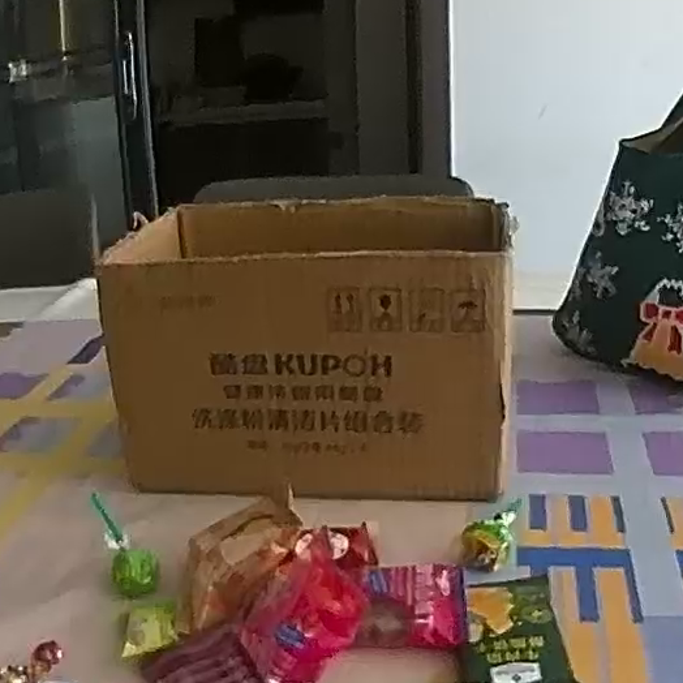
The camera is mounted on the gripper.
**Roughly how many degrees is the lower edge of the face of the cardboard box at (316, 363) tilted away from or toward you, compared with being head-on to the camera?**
away from me by 24°

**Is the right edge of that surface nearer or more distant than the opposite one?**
nearer

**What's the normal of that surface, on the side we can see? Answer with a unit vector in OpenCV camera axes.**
x=-0.17, y=0.38, z=-0.91

